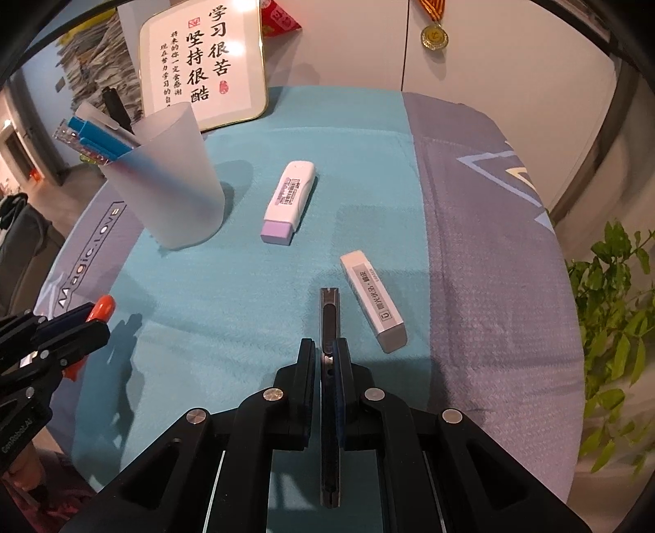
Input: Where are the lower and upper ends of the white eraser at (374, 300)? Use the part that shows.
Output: (399, 348) and (349, 252)
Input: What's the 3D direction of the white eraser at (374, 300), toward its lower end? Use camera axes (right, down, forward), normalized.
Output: x=0.37, y=0.78, z=-0.51
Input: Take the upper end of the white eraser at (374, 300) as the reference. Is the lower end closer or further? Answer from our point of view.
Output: closer
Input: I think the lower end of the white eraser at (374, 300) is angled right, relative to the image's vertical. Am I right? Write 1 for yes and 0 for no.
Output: 1
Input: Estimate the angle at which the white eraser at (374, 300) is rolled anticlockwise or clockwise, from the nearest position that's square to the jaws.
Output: 29° anticlockwise
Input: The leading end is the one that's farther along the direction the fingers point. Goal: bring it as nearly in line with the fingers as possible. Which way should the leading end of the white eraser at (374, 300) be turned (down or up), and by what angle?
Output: turn it 45° down
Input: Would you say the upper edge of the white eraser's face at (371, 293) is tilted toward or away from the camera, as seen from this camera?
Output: away from the camera
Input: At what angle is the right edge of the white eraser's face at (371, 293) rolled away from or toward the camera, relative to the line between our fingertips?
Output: 5° toward the camera
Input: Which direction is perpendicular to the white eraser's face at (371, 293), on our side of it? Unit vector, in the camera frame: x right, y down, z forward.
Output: x=-0.07, y=-0.55, z=-0.83
